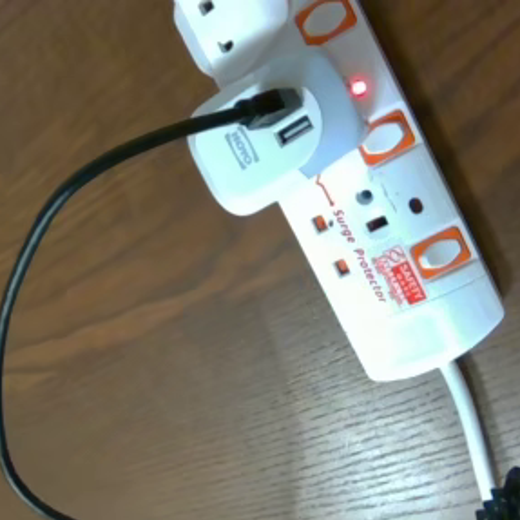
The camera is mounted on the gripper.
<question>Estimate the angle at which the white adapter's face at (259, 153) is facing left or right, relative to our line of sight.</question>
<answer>18 degrees left.</answer>
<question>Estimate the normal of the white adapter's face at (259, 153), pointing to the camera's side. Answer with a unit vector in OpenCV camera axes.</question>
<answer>x=-0.31, y=0.27, z=-0.91</answer>
